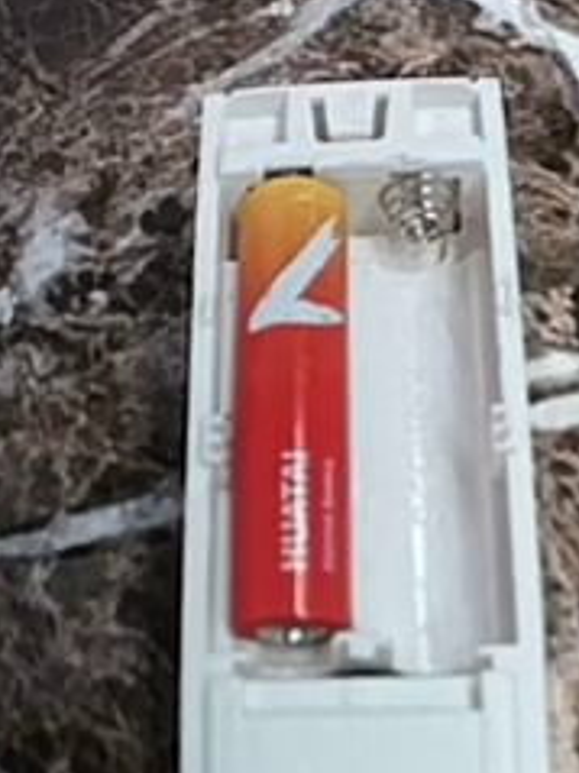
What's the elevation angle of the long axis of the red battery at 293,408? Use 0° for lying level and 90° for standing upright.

1°.

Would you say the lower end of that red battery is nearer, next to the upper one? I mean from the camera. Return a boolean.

True

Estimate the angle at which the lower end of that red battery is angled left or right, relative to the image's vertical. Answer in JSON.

{"direction": "left", "degrees": 1}

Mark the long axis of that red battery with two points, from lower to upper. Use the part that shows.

290,641 and 297,176

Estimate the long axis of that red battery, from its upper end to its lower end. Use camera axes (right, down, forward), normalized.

[-0.01, 0.89, -0.45]

